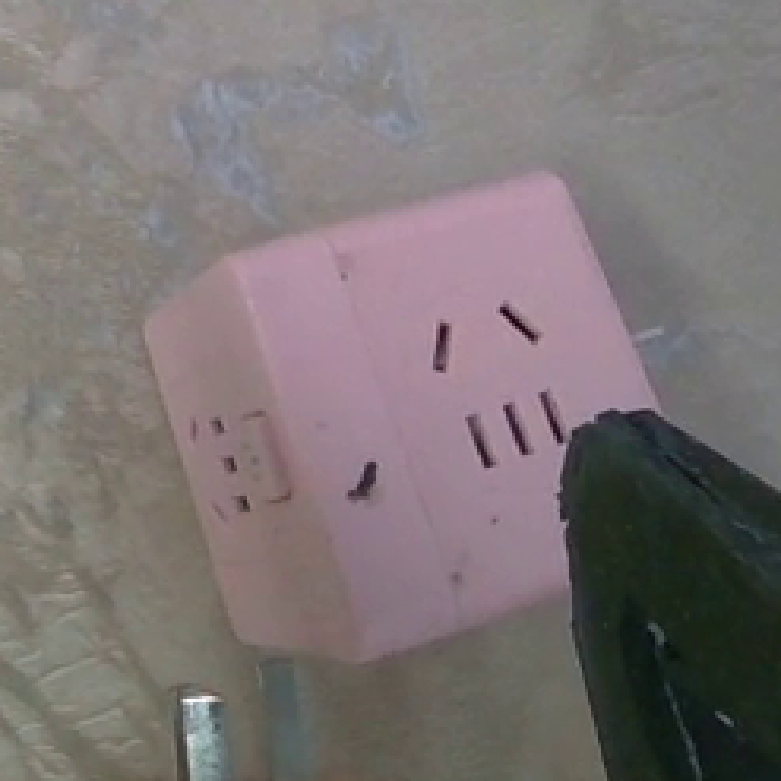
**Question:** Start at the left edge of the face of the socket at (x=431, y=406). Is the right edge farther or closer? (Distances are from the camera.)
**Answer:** Farther.

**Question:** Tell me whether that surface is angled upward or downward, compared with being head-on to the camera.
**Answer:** Up.

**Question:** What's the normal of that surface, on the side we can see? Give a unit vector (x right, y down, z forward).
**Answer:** [0.40, -0.14, -0.91]

